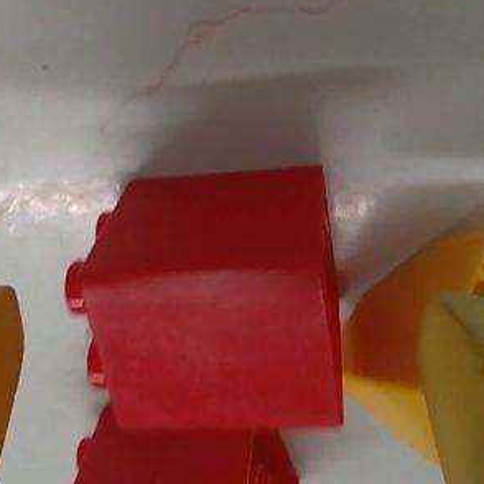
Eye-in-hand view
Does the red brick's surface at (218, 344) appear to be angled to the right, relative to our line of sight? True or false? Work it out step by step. Normal (right, down, forward): x=-0.11, y=0.55, z=-0.83
Result: False.
